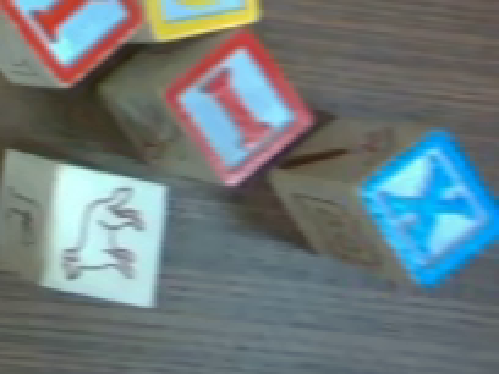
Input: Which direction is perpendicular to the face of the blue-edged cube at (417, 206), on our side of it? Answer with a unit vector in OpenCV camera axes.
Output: x=0.59, y=0.14, z=-0.79
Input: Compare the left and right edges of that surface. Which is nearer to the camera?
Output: left
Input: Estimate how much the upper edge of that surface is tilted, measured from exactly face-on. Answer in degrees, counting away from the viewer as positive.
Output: -11
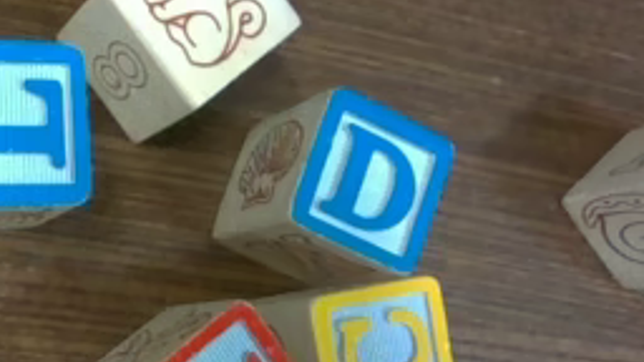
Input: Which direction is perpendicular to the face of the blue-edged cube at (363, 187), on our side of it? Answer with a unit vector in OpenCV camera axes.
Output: x=0.56, y=-0.16, z=-0.81
